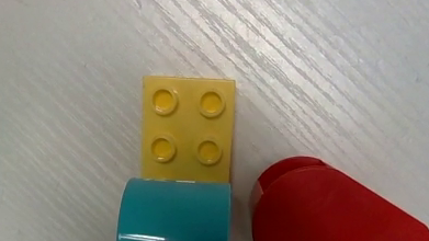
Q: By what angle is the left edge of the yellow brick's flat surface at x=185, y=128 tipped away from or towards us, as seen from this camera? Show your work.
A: Normal (right, down, forward): [-0.05, -0.03, -1.00]
Result: away from us by 7 degrees
